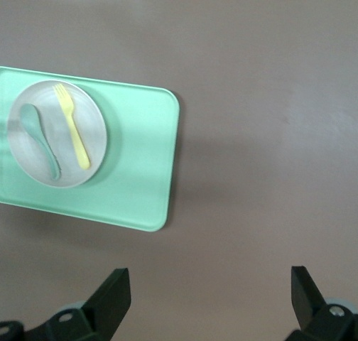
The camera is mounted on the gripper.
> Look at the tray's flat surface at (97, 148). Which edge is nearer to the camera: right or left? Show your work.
Normal (right, down, forward): x=-0.29, y=0.13, z=-0.95
Result: Right
